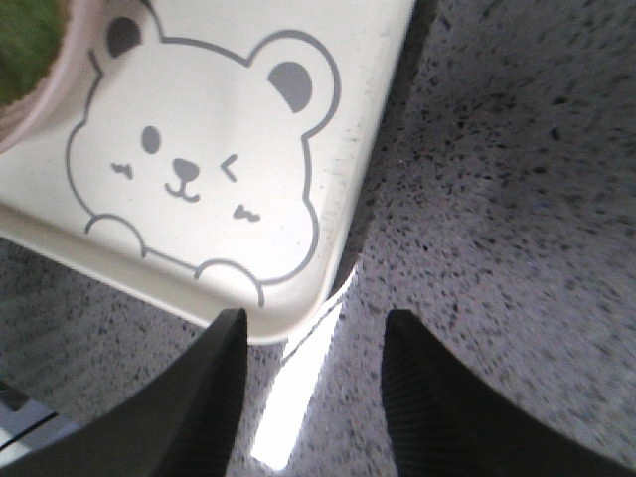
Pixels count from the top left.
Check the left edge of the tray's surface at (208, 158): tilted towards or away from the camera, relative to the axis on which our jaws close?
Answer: away
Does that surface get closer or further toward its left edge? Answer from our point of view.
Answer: further
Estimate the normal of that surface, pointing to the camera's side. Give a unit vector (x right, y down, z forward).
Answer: (-0.34, 0.23, -0.91)
